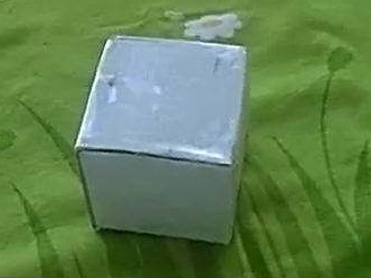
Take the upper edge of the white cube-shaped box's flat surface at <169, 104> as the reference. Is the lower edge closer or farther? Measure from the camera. closer
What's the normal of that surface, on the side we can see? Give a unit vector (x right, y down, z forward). (-0.01, -0.66, -0.75)
